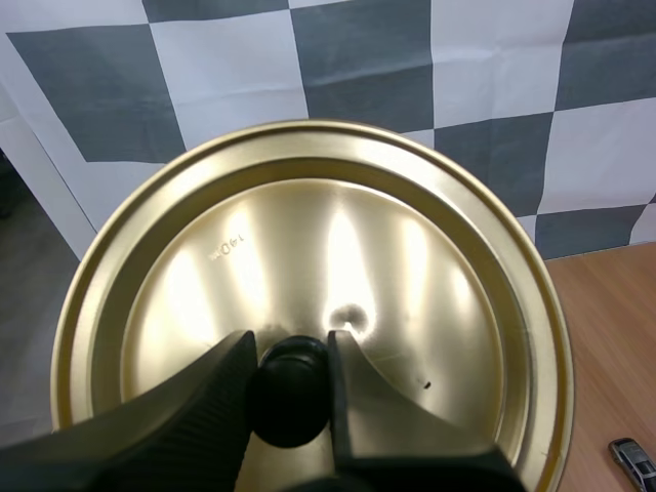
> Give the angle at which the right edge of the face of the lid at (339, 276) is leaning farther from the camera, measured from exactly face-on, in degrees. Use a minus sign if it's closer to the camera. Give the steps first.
Normal (right, down, forward): (-0.06, -0.12, -0.99)
Result: -2
